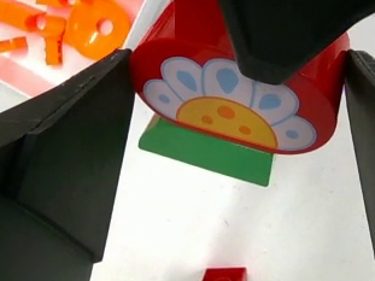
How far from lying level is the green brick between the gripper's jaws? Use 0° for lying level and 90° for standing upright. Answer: 5°
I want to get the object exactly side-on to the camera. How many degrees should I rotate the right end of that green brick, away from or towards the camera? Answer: 0°
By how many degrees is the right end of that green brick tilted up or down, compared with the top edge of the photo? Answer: 17° down
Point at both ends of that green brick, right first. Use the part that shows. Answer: 271,170 and 142,131
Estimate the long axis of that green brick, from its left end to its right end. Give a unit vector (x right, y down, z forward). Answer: x=0.95, y=0.29, z=-0.05
